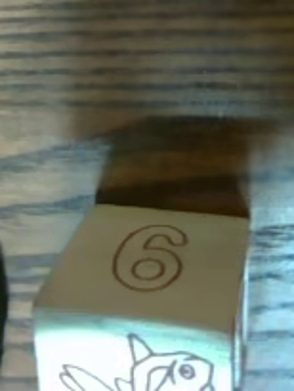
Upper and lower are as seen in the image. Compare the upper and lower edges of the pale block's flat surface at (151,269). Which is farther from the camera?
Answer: Upper
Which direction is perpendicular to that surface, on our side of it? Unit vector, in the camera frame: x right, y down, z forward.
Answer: [-0.03, -0.85, -0.53]
